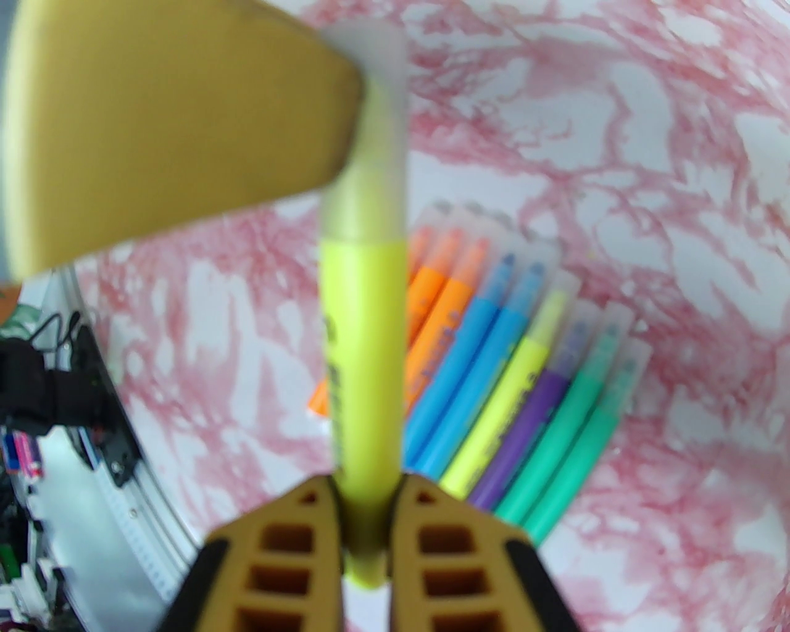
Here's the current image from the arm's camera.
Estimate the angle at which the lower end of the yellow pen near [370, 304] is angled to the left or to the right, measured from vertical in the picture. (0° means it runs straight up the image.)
2° left
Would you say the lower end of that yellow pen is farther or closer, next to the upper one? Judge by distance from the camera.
farther
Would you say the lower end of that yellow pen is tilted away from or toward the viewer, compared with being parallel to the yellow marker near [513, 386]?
away
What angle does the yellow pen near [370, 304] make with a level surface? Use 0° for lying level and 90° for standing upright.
23°
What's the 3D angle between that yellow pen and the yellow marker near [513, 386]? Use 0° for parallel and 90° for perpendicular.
30°
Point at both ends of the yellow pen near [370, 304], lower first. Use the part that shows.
[362, 587] and [378, 20]
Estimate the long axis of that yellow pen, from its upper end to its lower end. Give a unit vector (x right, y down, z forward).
(-0.04, 0.95, 0.30)
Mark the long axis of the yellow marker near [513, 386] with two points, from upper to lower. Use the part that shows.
[569, 273] and [448, 493]
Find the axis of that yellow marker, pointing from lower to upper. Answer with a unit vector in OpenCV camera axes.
(0.47, -0.88, -0.03)
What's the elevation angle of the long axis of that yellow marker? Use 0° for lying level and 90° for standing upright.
2°
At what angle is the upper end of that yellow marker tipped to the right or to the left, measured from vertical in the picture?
29° right
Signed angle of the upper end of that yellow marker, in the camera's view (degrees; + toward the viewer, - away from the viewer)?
3
